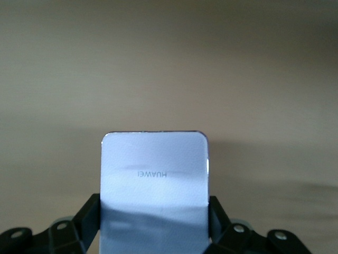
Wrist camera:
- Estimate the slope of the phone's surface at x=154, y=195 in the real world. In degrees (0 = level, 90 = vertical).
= 9 deg
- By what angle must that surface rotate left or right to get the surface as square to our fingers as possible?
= Turn it 4 deg right
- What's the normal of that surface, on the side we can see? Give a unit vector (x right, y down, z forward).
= [-0.06, -0.10, -0.99]
